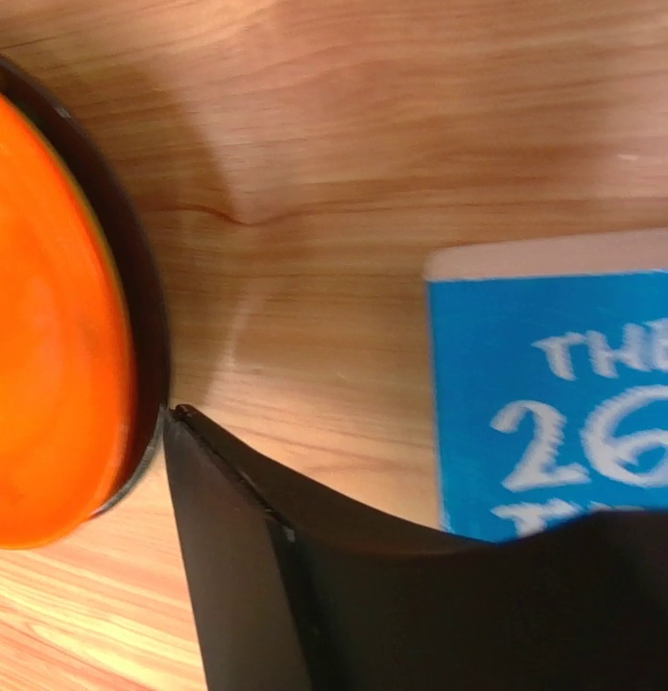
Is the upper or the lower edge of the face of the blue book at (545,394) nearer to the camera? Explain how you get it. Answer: Normal (right, down, forward): (-0.22, 0.39, -0.90)
Result: Upper
